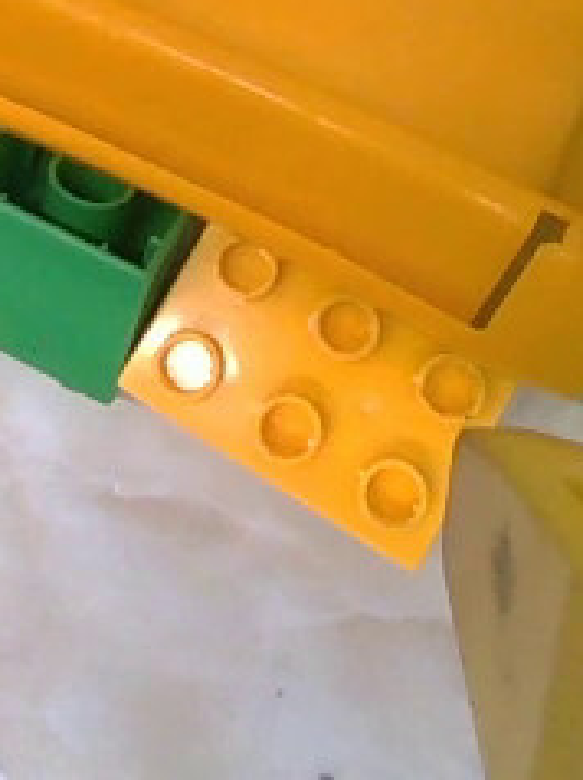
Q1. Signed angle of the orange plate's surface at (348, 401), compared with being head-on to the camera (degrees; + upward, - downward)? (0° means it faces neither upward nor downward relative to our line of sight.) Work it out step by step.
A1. Normal (right, down, forward): (-0.05, 0.08, -1.00)
Result: -5

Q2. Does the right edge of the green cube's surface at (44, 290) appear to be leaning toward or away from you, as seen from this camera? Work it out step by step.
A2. Normal (right, down, forward): (-0.32, 0.66, -0.68)
Result: toward

